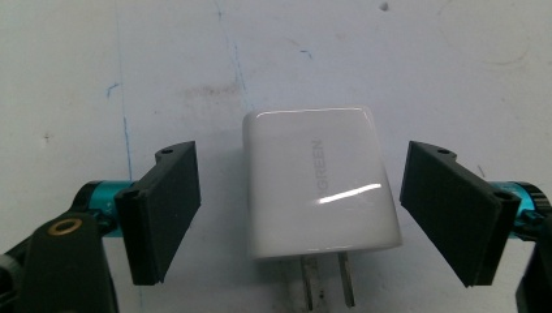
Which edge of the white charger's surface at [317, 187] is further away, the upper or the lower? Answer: upper
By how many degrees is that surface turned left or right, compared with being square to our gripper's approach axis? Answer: right by 3 degrees
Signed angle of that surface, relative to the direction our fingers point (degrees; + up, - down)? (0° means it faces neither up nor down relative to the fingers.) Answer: 42
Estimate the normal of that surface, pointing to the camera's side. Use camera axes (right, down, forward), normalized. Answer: x=0.04, y=-0.41, z=-0.91
